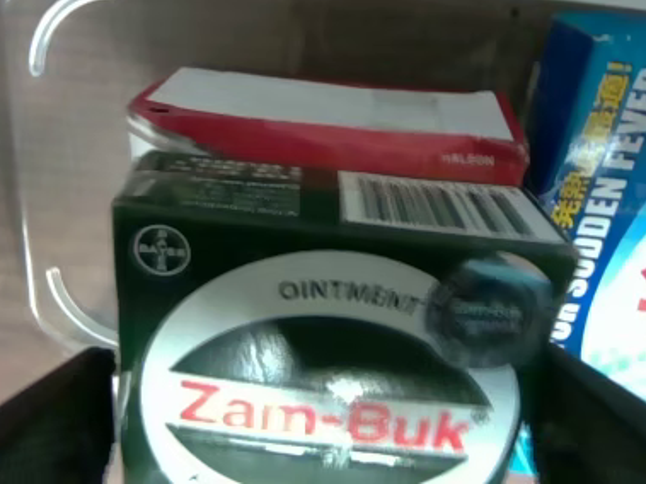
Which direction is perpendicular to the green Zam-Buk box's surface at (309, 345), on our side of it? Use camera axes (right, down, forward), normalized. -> [0.00, 0.40, -0.92]
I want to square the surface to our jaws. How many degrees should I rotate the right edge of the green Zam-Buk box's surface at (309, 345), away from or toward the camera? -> turn it 1 degree away from the camera
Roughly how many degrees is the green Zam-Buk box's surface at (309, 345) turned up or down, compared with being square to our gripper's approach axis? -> 9 degrees up
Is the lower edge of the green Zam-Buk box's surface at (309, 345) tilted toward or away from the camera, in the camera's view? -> away from the camera
